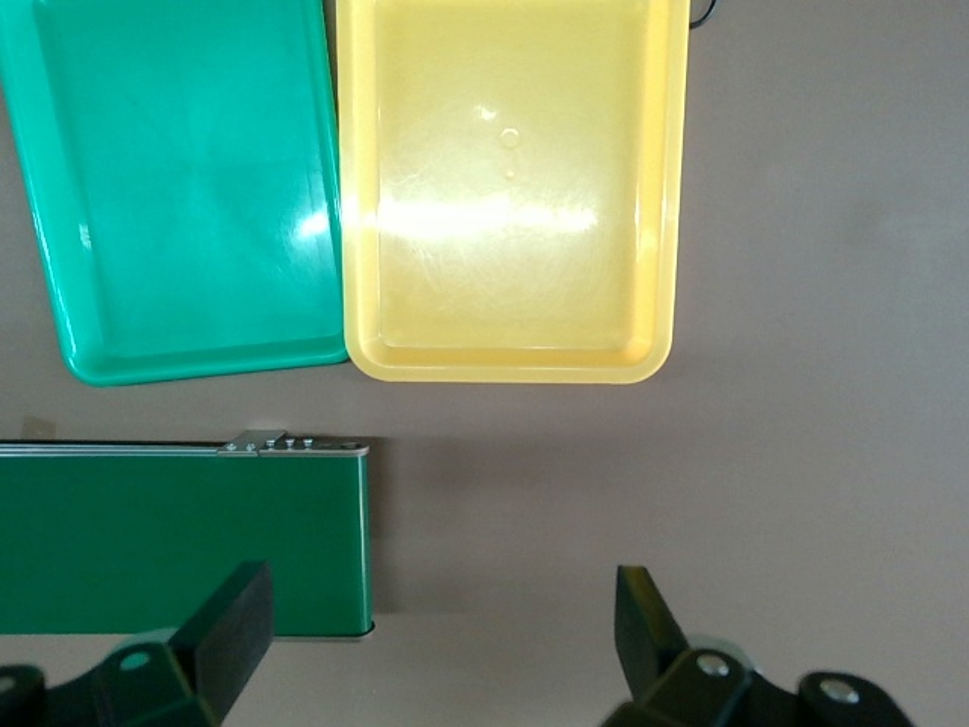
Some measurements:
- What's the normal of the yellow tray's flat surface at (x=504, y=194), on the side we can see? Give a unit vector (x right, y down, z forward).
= x=-0.01, y=0.15, z=-0.99
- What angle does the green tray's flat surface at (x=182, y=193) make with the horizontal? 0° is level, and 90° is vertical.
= 0°
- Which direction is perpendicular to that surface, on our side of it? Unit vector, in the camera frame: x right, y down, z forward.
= x=-0.01, y=0.15, z=-0.99
